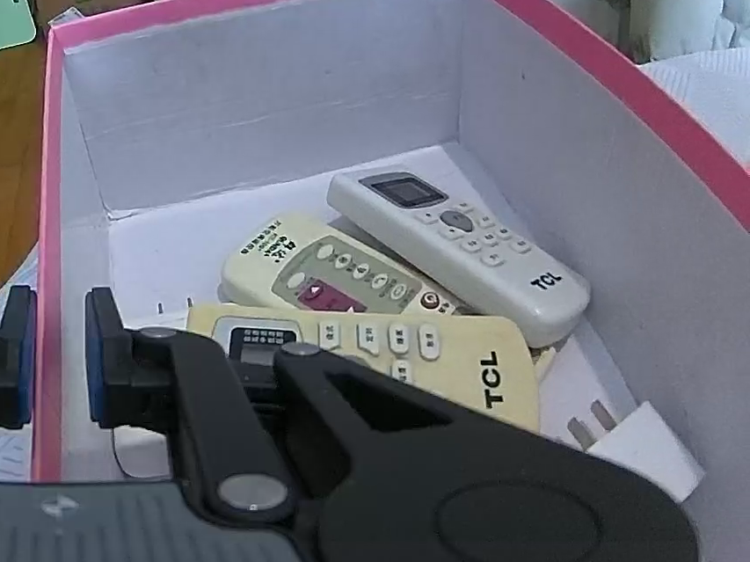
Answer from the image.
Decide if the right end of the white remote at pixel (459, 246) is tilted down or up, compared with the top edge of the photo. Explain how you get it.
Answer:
Ends: right (578, 321); left (335, 173)
Result: down
